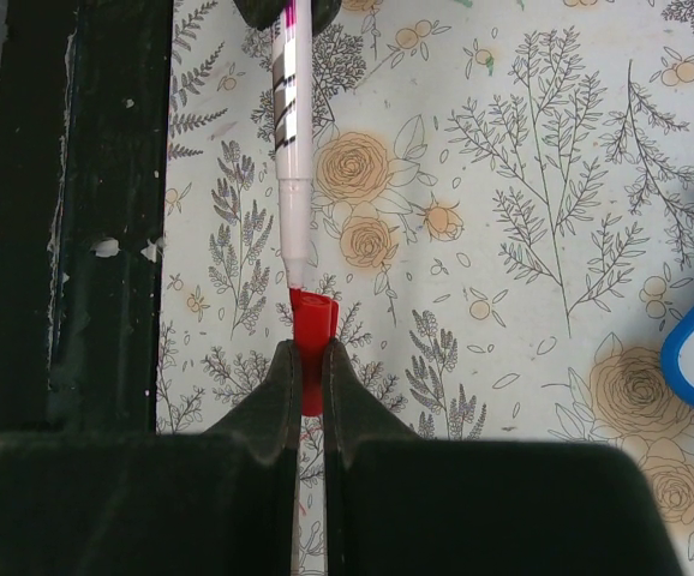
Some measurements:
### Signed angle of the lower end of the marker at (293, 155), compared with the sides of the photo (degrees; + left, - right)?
0

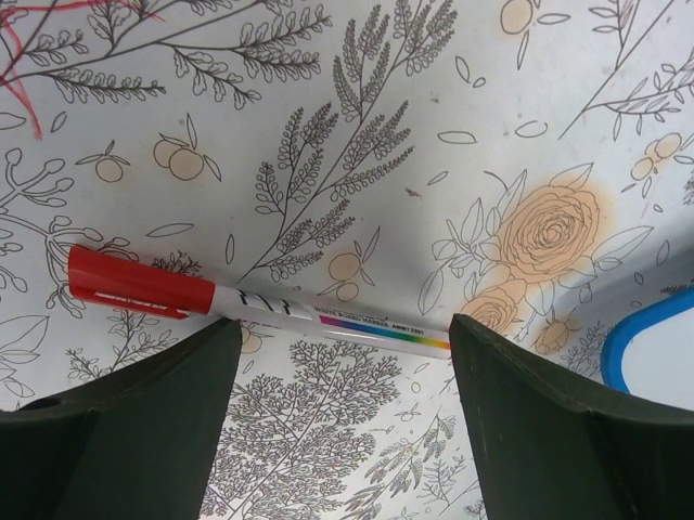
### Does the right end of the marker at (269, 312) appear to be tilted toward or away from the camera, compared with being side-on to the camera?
away

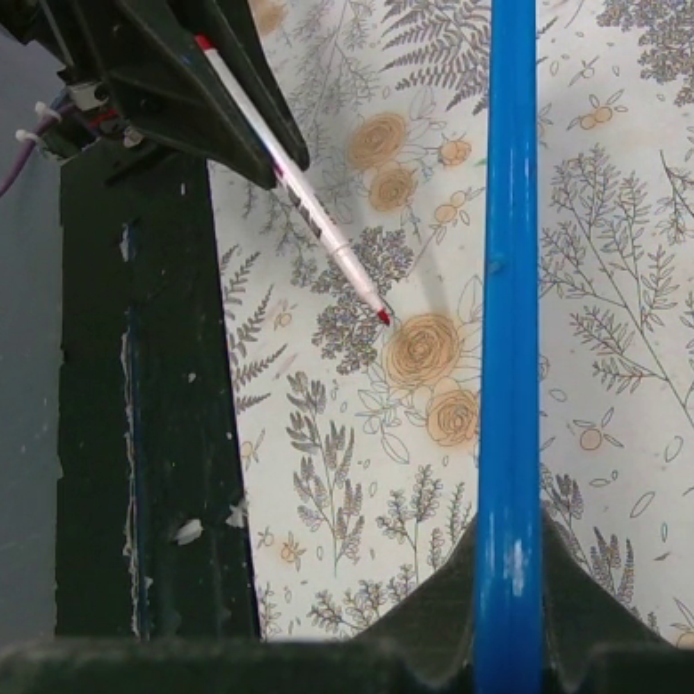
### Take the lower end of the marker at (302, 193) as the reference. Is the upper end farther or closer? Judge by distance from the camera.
farther

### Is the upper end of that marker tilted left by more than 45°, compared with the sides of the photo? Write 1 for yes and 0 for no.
0

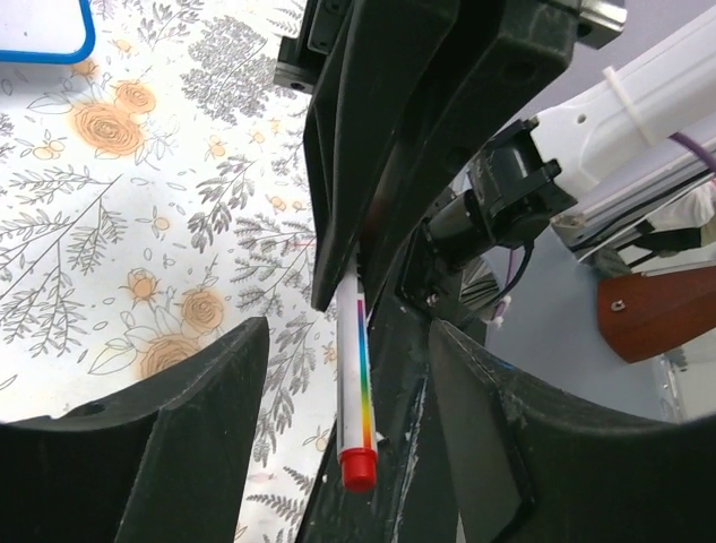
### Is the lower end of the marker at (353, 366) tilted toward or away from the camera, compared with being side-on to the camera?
toward

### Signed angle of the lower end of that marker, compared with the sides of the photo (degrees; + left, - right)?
-2

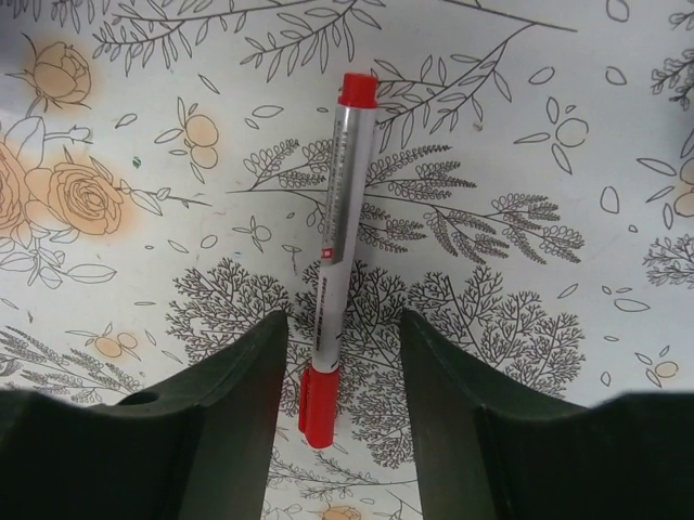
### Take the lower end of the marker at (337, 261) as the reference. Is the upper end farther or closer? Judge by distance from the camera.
closer

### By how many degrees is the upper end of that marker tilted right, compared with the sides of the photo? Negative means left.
7

